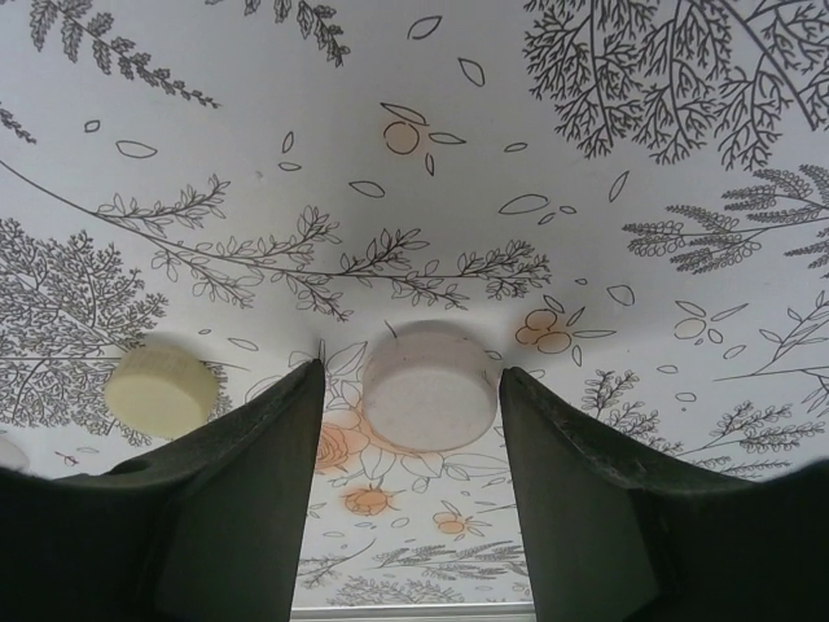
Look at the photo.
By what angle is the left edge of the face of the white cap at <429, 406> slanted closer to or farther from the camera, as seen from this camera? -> Closer to the camera by 3°.
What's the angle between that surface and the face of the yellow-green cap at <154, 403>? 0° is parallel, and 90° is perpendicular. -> 2°.
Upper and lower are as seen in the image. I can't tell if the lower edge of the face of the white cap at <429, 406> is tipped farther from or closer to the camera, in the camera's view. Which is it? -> Farther from the camera.
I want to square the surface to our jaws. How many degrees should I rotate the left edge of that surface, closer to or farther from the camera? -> Turn it farther from the camera by 1°.
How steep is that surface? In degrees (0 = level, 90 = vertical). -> 5°.
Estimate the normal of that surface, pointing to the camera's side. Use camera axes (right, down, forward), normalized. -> (0.01, 0.58, -0.82)
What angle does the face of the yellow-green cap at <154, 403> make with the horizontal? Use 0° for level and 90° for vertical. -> 4°.
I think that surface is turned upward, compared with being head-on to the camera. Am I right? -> Nope.
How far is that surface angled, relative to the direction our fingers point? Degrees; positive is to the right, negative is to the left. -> -1
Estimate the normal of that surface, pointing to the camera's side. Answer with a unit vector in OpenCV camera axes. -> (-0.02, 0.58, -0.81)
